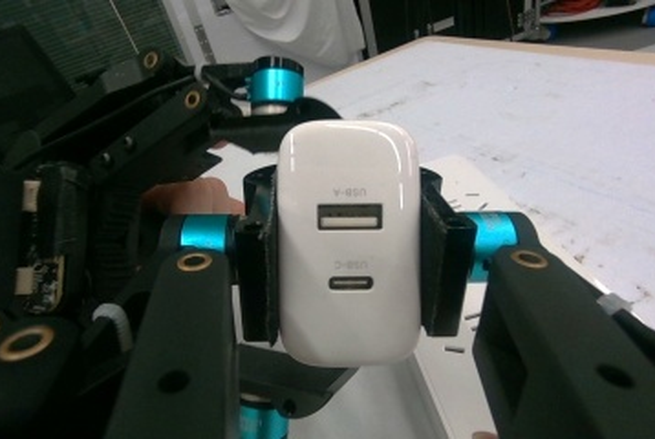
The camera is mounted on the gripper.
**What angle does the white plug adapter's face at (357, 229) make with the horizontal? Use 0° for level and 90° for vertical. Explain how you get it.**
Normal (right, down, forward): [0.03, 0.04, -1.00]
Up: [-0.22, -0.79, -0.57]
Result: 58°

